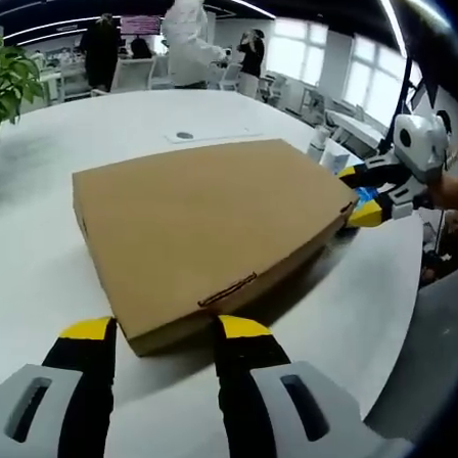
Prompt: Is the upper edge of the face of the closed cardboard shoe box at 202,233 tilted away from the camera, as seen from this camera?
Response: Yes

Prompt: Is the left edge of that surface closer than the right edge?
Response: Yes

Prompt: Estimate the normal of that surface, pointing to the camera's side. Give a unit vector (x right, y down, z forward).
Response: x=0.28, y=-0.66, z=-0.70

